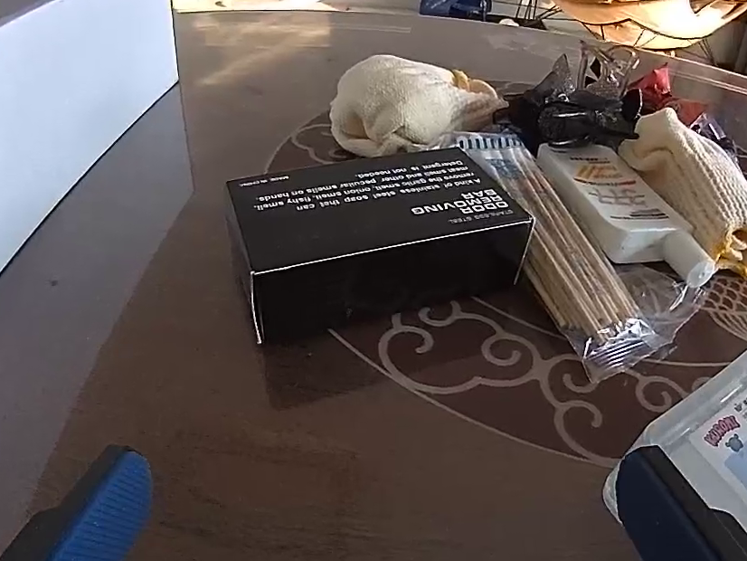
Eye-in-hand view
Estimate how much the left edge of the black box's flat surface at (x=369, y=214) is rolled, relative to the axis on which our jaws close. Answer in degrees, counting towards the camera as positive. 2
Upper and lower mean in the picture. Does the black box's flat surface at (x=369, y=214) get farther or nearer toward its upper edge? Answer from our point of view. farther
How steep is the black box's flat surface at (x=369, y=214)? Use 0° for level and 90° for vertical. 2 deg
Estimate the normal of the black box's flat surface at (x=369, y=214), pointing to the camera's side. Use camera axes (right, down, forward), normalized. [0.05, -0.74, -0.67]
